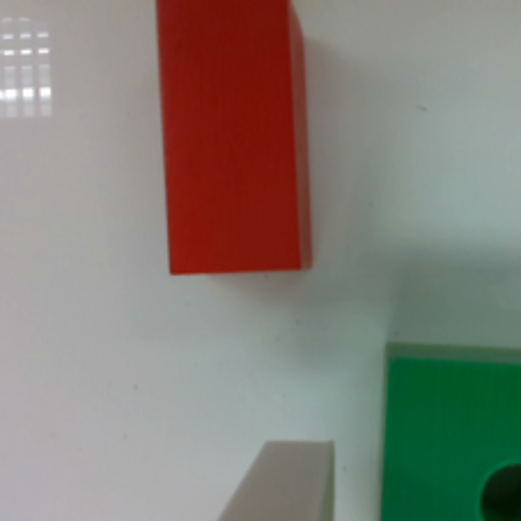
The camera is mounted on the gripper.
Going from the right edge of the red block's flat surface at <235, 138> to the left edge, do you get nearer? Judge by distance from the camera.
No

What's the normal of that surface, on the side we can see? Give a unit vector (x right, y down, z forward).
(-0.12, 0.04, -0.99)

